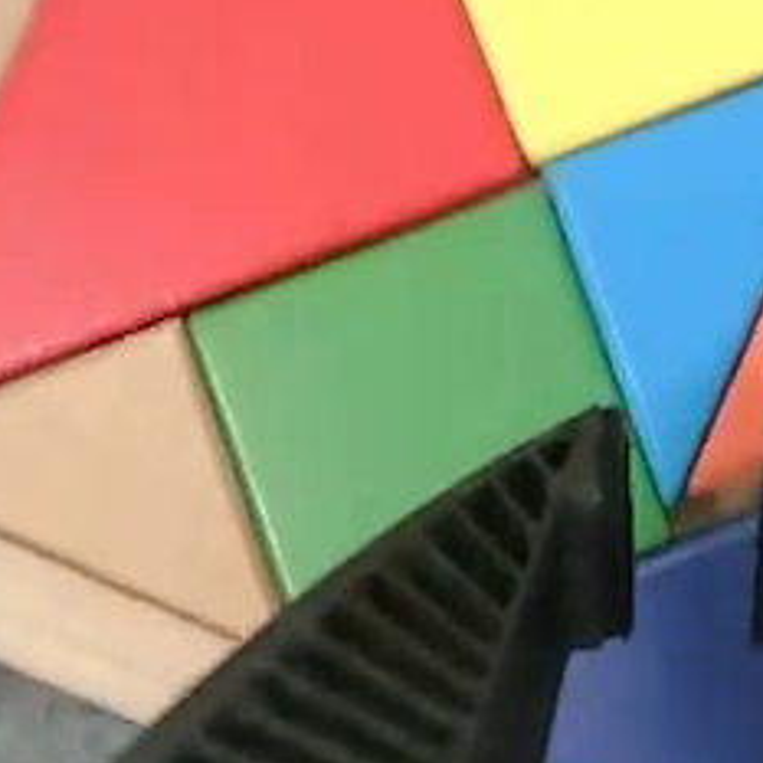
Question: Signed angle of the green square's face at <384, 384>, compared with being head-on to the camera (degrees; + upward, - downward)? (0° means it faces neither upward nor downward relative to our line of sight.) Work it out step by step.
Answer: Normal (right, down, forward): (-0.22, 0.01, -0.98)
Result: -1

